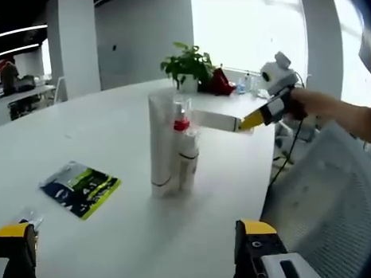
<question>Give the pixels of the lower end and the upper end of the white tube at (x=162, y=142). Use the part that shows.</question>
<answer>(x=160, y=196) and (x=161, y=87)</answer>
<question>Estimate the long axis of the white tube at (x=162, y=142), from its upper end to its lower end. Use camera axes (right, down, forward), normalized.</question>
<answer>[-0.07, 0.91, 0.41]</answer>
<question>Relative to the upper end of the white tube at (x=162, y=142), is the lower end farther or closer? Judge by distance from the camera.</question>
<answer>farther</answer>
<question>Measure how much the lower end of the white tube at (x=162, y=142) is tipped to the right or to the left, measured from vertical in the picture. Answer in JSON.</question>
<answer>{"direction": "left", "degrees": 1}</answer>
